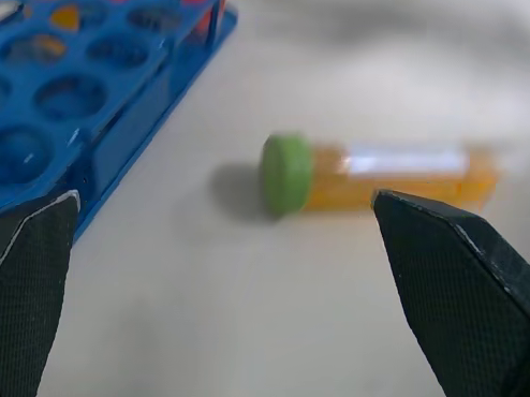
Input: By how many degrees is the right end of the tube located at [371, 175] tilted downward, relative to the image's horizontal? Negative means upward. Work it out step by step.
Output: Ends: right [504, 170]; left [261, 178]
Result: -2
